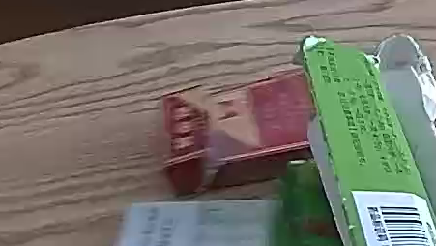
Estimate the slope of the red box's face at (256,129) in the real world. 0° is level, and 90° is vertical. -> 3 deg
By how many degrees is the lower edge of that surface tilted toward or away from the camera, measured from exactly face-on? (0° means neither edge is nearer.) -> toward by 44 deg
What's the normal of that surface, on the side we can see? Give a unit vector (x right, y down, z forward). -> [-0.17, -0.70, -0.70]
